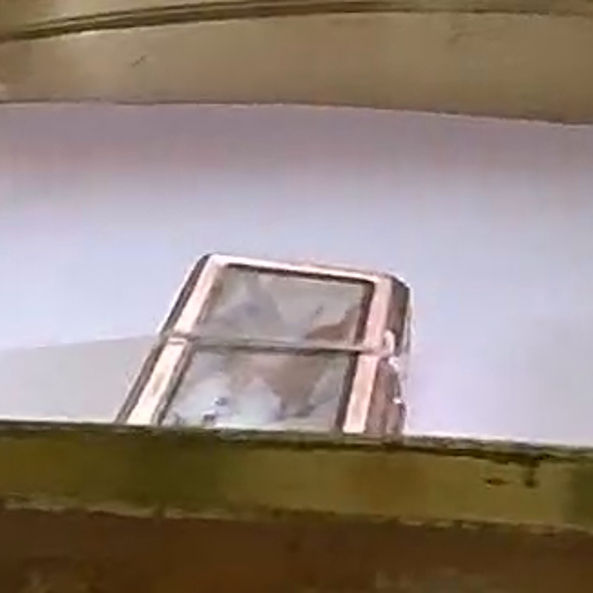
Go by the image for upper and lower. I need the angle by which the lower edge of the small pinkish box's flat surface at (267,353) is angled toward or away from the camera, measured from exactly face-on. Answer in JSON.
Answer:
{"direction": "toward", "degrees": 58}
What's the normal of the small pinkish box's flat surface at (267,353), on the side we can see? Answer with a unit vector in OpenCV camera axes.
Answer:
[-0.01, -0.88, -0.48]
